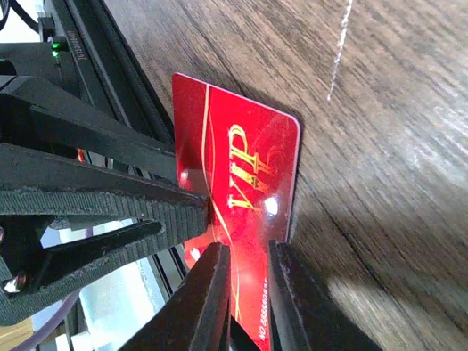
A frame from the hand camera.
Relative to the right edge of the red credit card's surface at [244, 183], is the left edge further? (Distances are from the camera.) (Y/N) Y
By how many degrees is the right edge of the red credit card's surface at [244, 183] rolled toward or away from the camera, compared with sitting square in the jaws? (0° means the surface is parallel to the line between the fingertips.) toward by 50°
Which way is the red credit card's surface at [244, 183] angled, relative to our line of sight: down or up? down
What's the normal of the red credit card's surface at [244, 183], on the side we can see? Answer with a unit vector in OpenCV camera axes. [-0.79, 0.26, -0.56]
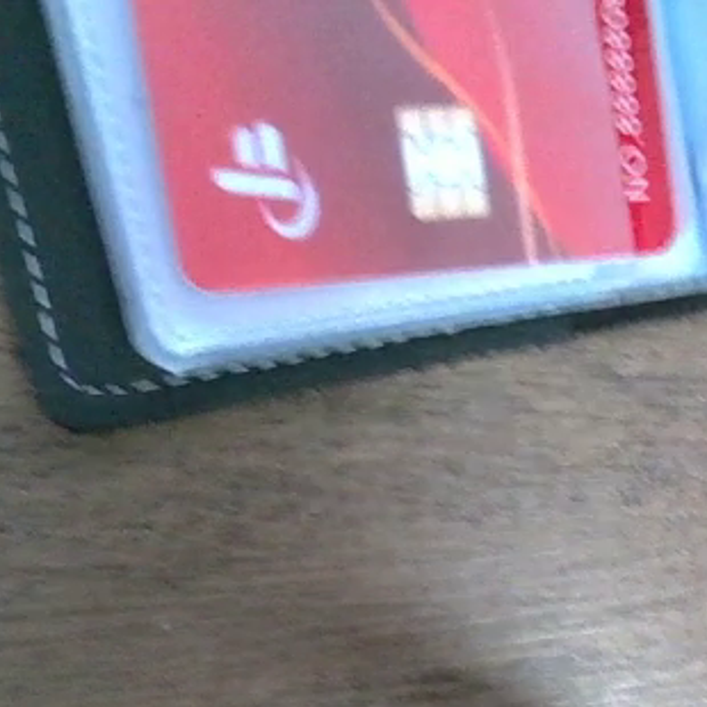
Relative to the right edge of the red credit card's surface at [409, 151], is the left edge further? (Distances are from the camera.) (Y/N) N
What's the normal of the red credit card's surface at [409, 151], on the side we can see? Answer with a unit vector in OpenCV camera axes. [0.23, -0.14, -0.96]
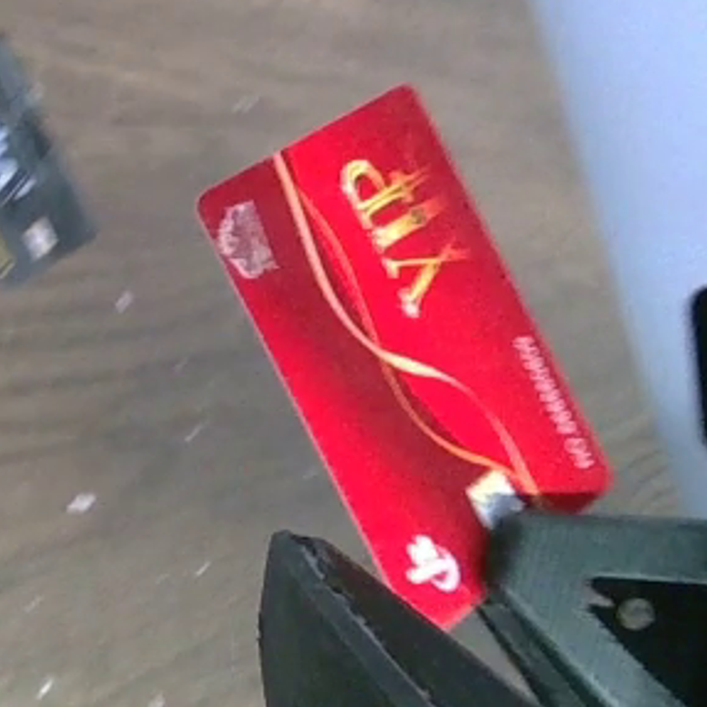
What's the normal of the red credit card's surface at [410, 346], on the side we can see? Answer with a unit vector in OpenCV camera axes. [0.57, -0.05, -0.82]
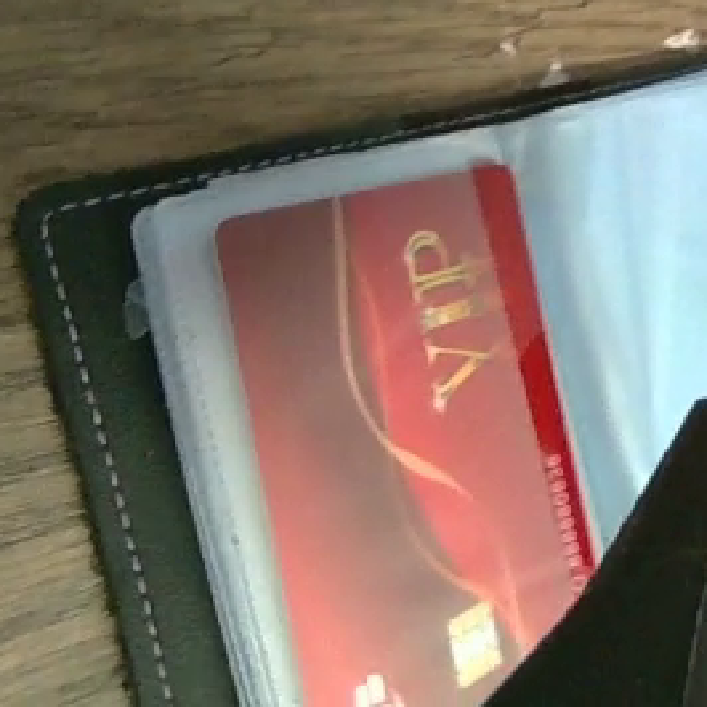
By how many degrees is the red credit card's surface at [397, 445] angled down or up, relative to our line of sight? down by 3°
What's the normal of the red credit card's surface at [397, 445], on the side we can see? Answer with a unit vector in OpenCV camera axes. [0.45, -0.01, -0.89]
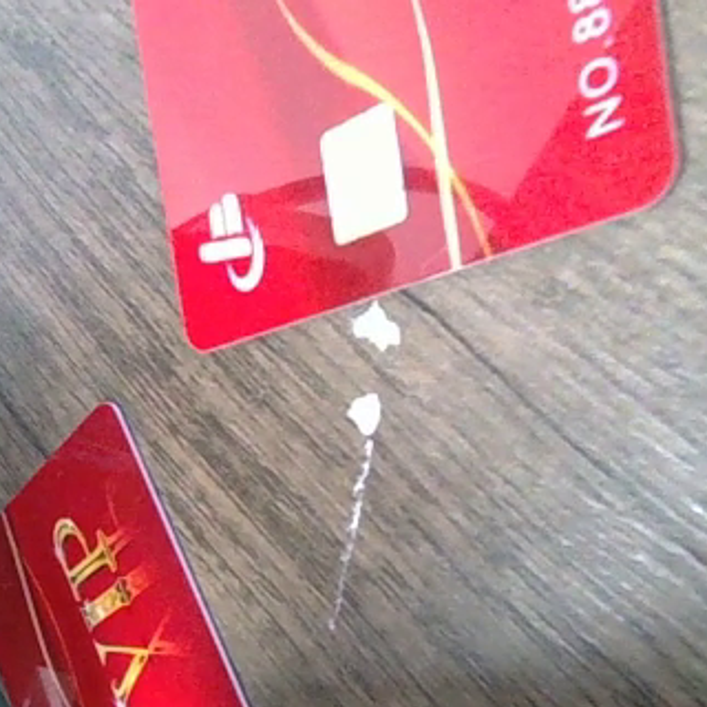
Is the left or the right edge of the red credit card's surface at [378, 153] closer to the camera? right
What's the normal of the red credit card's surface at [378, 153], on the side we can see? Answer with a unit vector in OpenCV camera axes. [-0.59, 0.00, -0.80]
